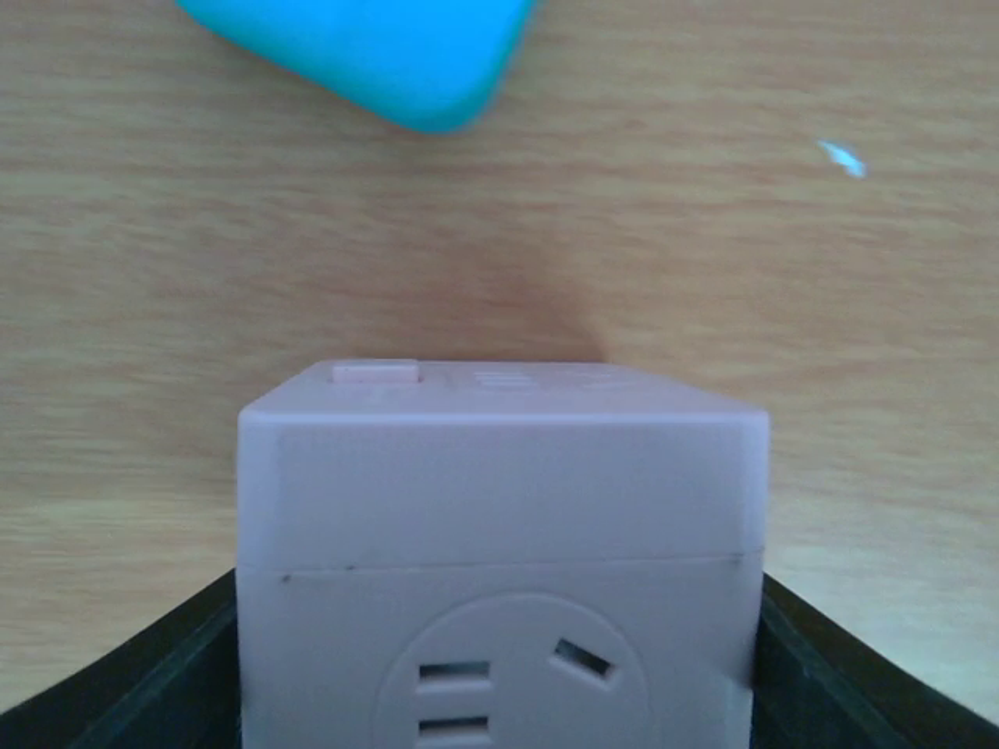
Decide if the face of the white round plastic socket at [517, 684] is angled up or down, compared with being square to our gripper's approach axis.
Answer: up
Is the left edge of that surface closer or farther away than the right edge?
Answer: closer
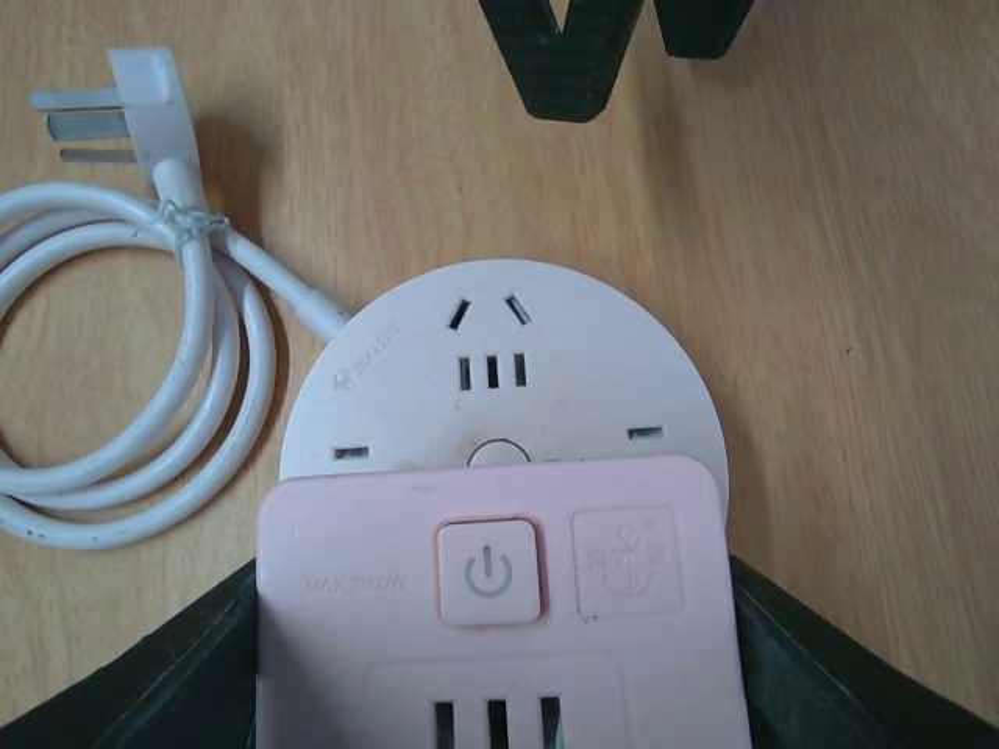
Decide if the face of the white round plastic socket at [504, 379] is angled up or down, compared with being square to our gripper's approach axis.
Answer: up
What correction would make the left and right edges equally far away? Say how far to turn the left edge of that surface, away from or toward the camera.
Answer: turn it 2 degrees toward the camera
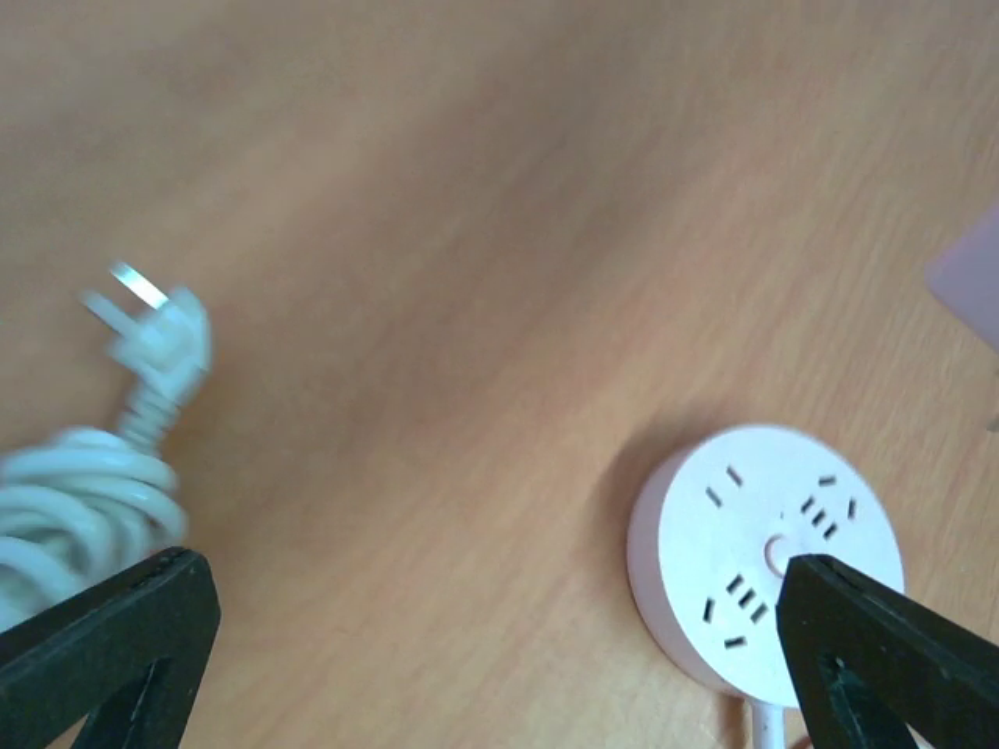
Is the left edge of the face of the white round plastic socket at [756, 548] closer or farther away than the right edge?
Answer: closer
